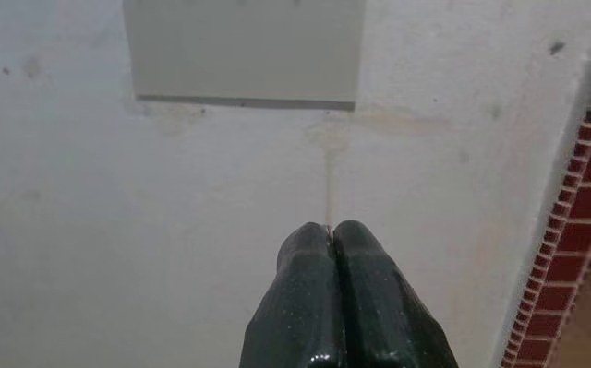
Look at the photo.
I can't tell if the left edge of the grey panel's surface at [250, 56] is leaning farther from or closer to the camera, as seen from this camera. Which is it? farther from the camera
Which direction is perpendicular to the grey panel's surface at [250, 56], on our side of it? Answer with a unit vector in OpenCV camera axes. x=-0.12, y=0.33, z=-0.94
